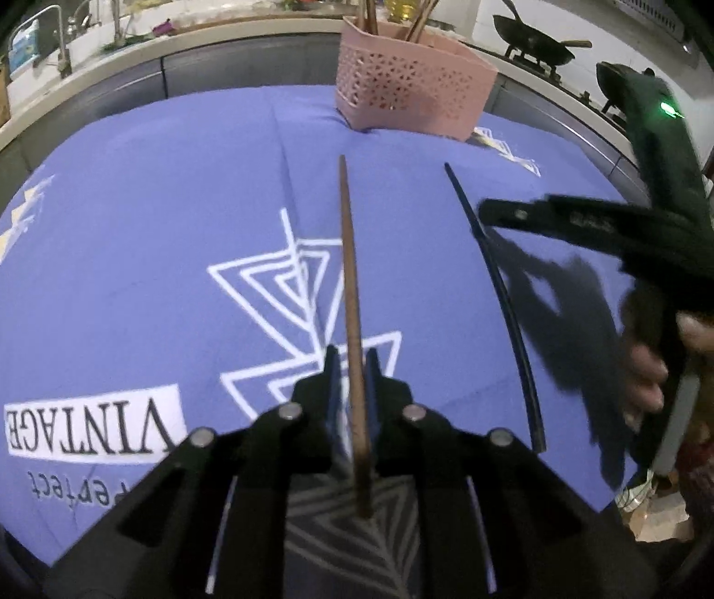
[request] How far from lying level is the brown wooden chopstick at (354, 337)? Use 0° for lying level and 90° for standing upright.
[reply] 3°
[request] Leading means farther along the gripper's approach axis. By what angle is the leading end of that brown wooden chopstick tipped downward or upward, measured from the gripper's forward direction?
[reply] Up by 40°
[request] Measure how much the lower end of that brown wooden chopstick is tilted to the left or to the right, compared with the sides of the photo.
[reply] Right by 3°
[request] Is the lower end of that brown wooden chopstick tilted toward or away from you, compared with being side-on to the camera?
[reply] Toward
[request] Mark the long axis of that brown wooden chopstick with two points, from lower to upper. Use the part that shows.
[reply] (364, 518) and (342, 154)
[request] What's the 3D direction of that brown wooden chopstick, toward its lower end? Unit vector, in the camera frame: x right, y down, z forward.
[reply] [0.06, 0.83, -0.55]
